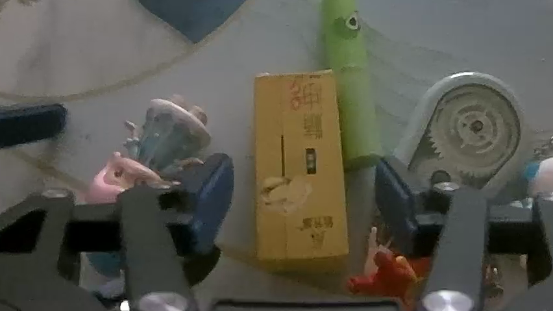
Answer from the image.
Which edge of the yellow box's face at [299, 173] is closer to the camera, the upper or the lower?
the lower edge
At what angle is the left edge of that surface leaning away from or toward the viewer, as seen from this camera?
away from the viewer by 3°
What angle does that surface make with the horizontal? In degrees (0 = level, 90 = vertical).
2°
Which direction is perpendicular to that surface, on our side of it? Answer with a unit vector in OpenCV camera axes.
x=-0.09, y=-0.32, z=-0.94
